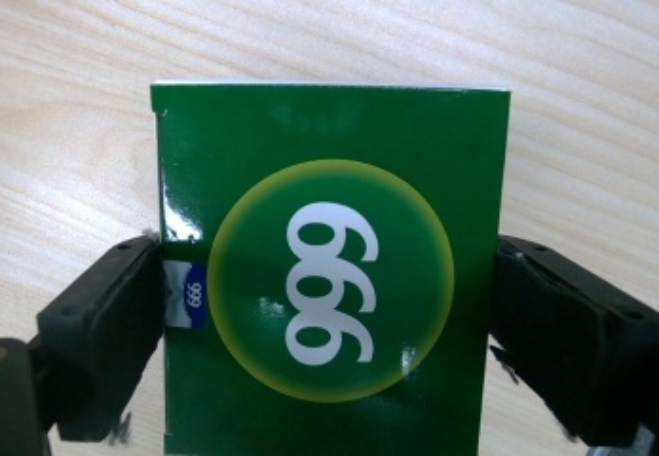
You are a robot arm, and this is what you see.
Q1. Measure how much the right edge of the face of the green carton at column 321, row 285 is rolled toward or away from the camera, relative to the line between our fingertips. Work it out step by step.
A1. Normal (right, down, forward): [0.08, 0.16, -0.98]
Line between the fingertips: [0.99, 0.01, 0.11]
Result: 2° toward.

